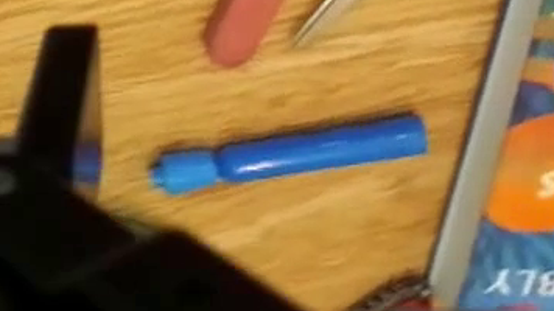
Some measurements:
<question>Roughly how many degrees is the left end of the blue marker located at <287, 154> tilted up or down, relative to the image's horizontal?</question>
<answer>Down by 9°</answer>
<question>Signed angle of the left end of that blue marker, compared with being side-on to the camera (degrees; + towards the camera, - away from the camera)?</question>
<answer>8</answer>
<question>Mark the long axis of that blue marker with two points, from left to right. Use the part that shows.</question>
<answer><151, 177> and <425, 132></answer>
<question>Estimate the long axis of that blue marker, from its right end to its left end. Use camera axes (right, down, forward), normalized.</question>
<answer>x=-0.98, y=0.16, z=-0.13</answer>
